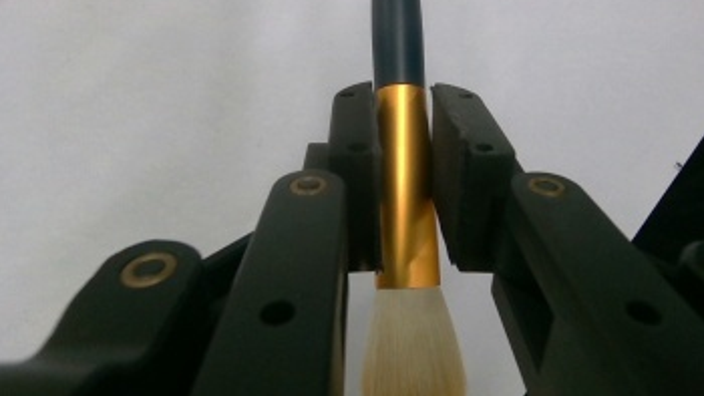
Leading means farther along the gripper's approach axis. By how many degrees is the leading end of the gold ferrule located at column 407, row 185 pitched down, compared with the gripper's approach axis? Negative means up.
-59
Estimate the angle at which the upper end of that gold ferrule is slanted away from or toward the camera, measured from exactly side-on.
Away from the camera by 11 deg
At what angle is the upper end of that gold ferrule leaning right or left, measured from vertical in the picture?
Left by 3 deg
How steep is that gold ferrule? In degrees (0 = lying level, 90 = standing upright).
4 deg
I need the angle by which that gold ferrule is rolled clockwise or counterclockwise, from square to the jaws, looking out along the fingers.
Counterclockwise by 2 deg
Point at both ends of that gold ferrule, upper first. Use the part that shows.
column 403, row 84 and column 412, row 287
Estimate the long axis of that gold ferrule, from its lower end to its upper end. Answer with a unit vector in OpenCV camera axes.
[-0.02, -0.99, 0.16]
